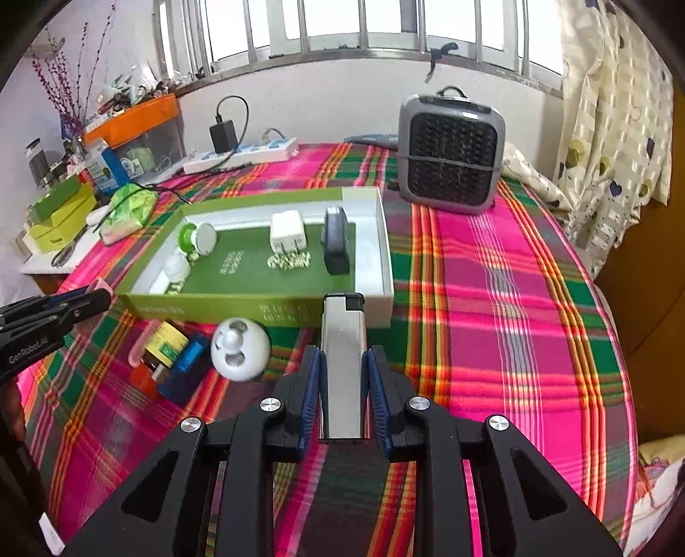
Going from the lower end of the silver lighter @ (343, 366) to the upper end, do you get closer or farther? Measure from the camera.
Farther.

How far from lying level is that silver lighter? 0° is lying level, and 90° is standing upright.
5 deg.

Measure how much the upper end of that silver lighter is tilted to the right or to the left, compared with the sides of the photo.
Left by 2 deg.

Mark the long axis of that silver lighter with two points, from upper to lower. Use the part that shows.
(340, 293) and (347, 439)

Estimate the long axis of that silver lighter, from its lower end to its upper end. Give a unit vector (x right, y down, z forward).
(-0.04, -0.76, 0.64)

